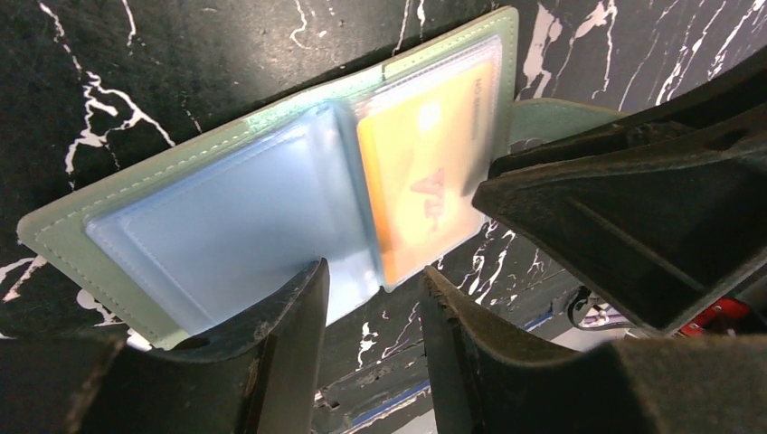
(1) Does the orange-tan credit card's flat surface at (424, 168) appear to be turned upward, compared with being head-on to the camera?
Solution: no
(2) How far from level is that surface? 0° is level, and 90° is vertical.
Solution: 2°
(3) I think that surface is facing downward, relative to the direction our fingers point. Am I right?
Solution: no
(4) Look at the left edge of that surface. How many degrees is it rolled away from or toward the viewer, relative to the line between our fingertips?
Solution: toward the viewer by 33°
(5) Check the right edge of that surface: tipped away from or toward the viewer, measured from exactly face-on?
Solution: away from the viewer
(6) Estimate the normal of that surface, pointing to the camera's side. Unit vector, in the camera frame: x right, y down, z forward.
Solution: (0.56, 0.54, -0.62)
